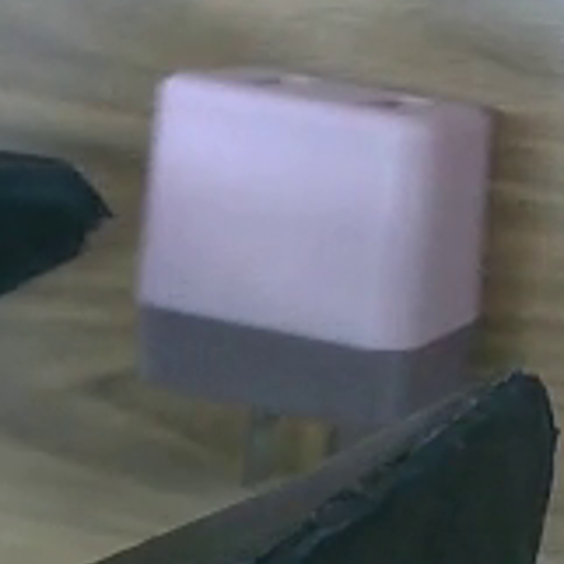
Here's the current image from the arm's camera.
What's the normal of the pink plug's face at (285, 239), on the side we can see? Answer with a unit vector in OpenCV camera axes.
[-0.53, 0.19, -0.83]
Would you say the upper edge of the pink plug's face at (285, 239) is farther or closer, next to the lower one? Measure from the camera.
closer
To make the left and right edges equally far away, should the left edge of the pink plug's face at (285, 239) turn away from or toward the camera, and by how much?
turn it toward the camera by 32 degrees
